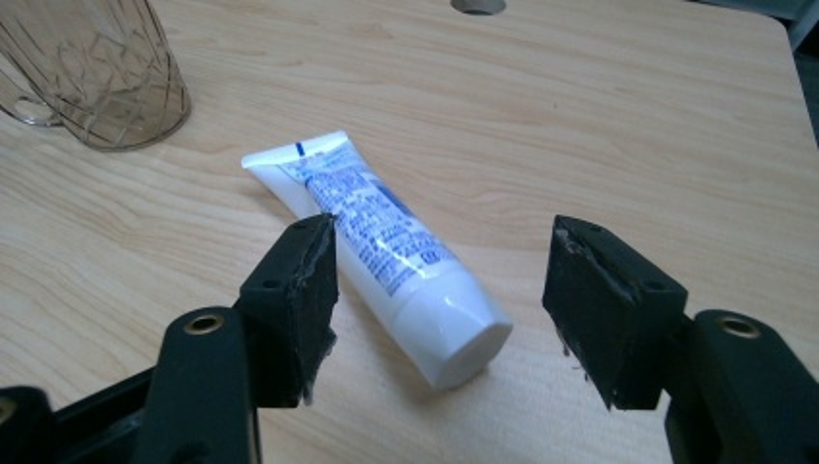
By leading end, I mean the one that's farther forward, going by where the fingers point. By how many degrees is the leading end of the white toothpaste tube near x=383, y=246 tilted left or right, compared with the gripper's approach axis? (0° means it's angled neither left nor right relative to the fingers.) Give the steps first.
Ends: upper x=284, y=124; lower x=482, y=367
Axis, lower to upper (right, down, forward): x=-0.54, y=-0.60, z=0.59
Fingers: x=-0.01, y=-0.31, z=0.95
Result: 36° left
